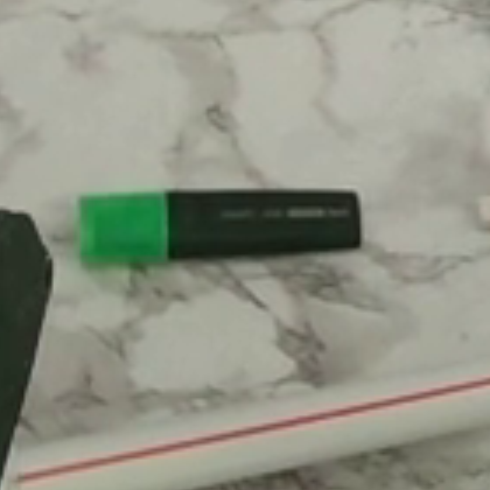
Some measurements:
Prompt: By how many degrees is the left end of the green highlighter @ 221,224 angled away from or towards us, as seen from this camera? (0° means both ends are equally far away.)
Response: 7 degrees towards

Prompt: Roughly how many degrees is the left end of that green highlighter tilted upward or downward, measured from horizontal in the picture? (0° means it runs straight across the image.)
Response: 2 degrees down

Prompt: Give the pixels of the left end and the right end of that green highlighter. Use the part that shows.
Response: 78,229 and 359,219

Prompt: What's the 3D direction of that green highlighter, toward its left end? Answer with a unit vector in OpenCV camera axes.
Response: (-0.99, 0.03, -0.13)

